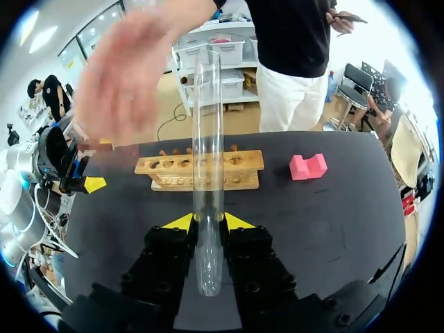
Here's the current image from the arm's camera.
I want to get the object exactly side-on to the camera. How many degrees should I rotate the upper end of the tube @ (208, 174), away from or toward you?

Turn it toward me by 5°.

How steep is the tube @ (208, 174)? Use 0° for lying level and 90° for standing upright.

27°.

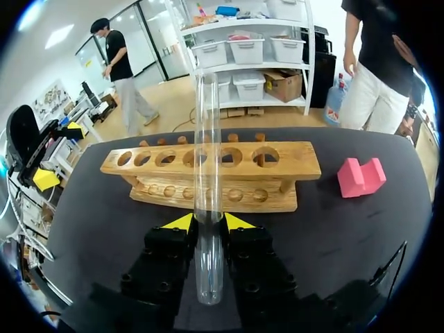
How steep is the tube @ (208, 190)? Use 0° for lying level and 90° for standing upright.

24°.

